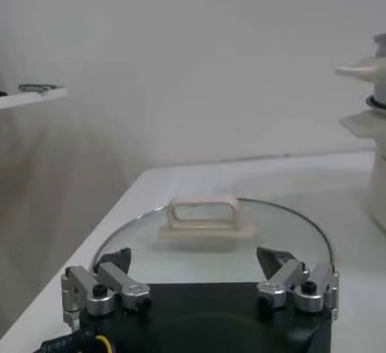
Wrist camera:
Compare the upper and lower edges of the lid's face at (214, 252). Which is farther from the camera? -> The upper edge
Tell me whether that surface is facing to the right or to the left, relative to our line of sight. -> To the left
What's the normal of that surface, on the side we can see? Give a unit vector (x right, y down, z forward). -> (-0.12, -0.93, -0.34)
